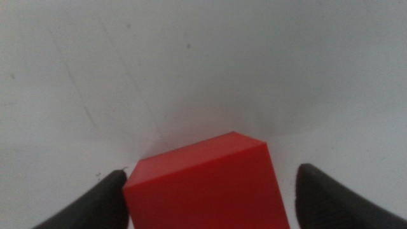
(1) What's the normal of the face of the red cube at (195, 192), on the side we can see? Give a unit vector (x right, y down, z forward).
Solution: x=0.09, y=-0.03, z=-1.00
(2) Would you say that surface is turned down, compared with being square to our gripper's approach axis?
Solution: No
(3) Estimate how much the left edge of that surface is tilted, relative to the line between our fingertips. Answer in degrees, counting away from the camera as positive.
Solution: -6
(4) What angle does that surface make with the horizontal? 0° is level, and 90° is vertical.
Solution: 4 degrees
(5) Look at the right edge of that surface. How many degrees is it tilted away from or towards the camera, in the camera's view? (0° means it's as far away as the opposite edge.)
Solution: Away by 4 degrees
